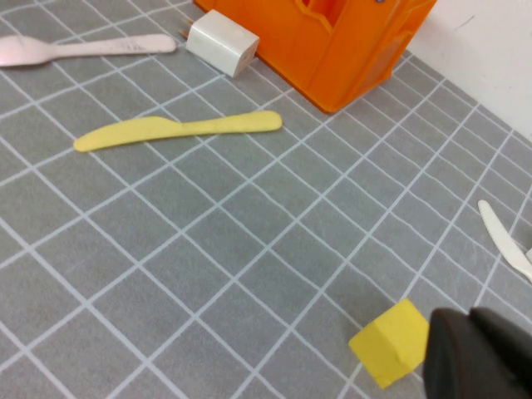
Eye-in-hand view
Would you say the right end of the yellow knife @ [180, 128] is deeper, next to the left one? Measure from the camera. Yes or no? Yes
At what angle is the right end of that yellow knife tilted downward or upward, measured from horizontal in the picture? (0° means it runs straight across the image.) Upward by 5°
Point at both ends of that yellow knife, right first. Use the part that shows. [281, 118] and [72, 138]
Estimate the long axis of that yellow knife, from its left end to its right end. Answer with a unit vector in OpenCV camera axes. (0.82, -0.17, 0.54)
